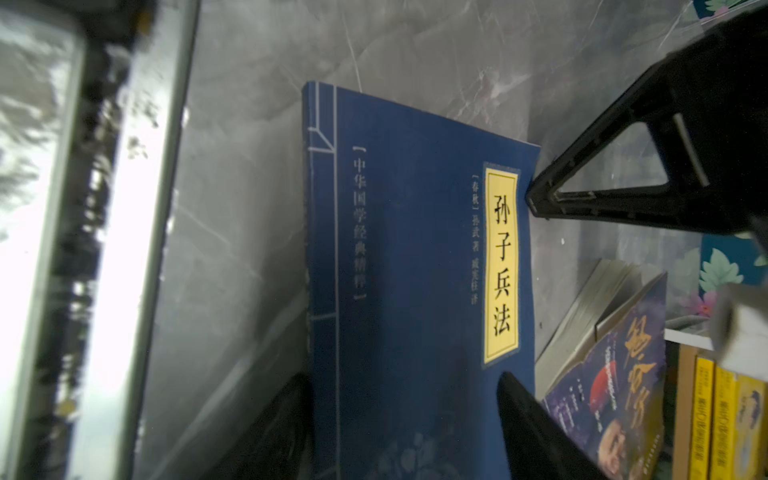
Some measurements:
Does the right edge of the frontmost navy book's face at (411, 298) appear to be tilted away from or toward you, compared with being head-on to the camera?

away

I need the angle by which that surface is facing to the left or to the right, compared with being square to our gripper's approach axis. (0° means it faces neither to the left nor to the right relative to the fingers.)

36° right

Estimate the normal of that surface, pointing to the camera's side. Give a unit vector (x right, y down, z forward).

x=0.50, y=0.03, z=-0.87

